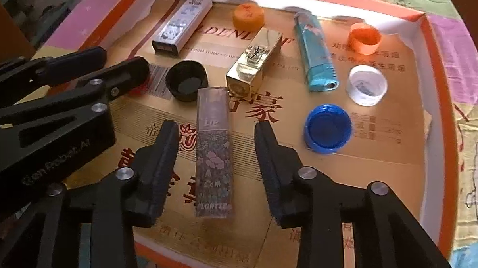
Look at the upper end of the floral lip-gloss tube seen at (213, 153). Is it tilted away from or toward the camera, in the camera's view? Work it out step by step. Ends: upper (213, 86); lower (213, 218)
Axis, lower to upper (right, down, forward): (-0.04, -0.94, 0.33)
Result: Away from the camera.
